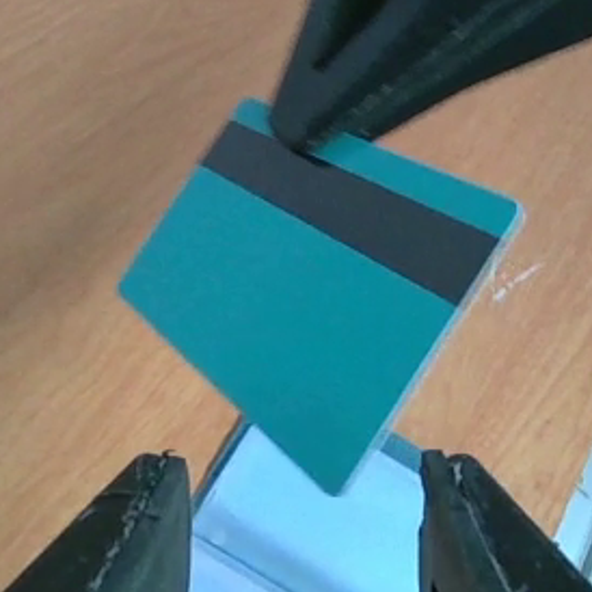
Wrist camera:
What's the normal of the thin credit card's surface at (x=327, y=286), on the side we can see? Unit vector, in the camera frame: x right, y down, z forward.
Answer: [-0.61, -0.33, -0.72]
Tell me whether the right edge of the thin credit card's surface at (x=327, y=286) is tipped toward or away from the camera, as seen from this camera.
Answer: toward
